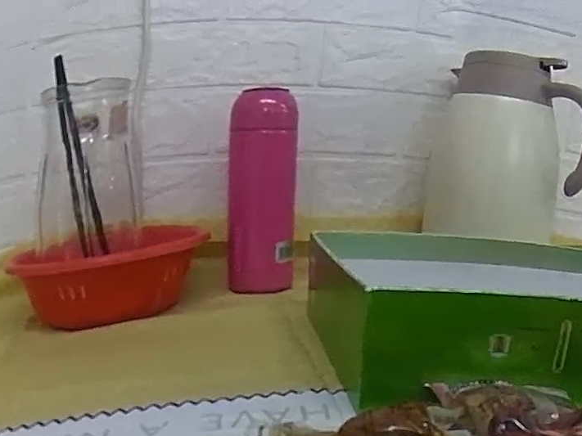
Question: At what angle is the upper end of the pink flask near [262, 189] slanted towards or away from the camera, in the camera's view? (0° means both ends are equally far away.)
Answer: 1 degree towards the camera

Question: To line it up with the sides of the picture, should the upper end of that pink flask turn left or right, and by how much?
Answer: turn it 3 degrees left

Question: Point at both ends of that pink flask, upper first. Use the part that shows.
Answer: [270, 87] and [259, 292]

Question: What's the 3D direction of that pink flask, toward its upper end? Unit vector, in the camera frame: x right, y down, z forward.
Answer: x=0.03, y=-1.00, z=-0.07

